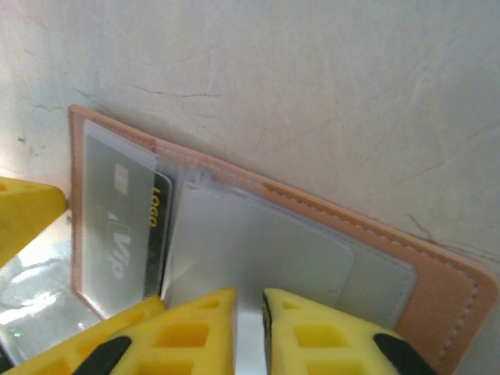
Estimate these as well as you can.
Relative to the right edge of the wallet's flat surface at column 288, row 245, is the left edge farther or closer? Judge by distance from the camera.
farther
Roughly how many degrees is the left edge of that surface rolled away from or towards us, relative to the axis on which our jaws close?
31 deg away
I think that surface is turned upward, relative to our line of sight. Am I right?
no
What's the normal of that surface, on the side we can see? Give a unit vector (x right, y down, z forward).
(-0.51, 0.14, -0.85)
